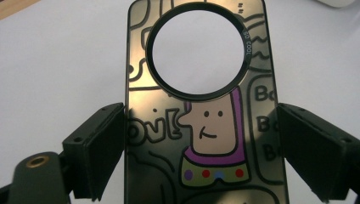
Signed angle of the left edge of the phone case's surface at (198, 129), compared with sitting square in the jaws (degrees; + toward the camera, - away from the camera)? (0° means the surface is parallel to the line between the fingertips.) -5
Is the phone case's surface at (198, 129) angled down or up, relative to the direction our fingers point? up
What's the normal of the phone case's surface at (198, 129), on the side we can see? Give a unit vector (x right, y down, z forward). x=-0.08, y=-0.15, z=-0.99
